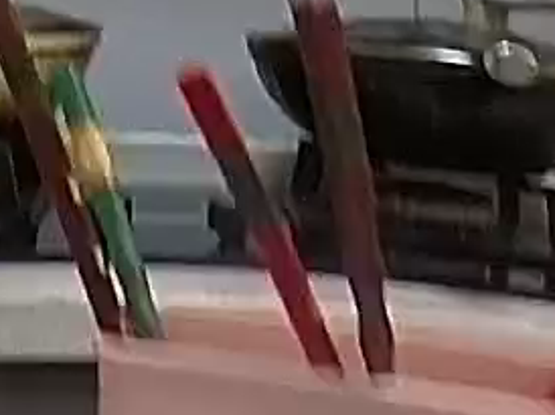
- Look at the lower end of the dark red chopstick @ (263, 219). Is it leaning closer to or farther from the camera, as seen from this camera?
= farther from the camera
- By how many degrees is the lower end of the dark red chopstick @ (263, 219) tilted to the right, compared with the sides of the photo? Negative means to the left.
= 25
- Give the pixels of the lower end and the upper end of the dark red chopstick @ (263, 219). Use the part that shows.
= (331, 377) and (188, 66)
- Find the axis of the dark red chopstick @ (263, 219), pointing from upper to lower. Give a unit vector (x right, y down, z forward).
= (0.36, 0.90, 0.26)
